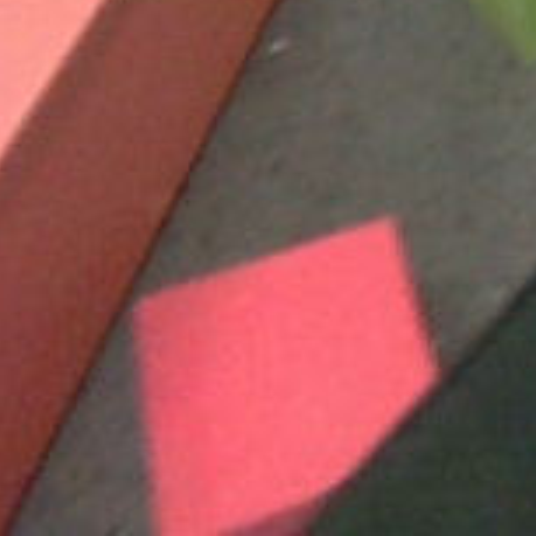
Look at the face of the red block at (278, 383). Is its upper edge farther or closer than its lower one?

Farther

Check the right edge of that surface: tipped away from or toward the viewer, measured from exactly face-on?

Toward

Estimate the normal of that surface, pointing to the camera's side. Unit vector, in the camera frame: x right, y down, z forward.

x=-0.21, y=-0.56, z=-0.80

